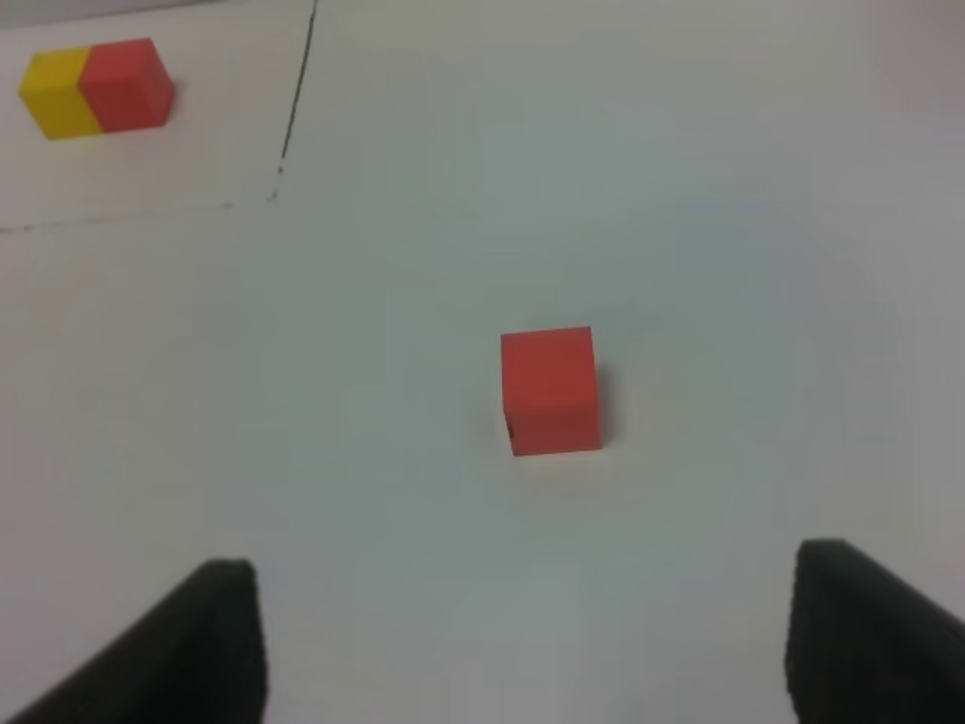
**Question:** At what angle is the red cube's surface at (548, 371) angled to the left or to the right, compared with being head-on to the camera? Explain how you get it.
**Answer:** Normal (right, down, forward): (-0.12, -0.52, -0.85)
Result: 4° left.

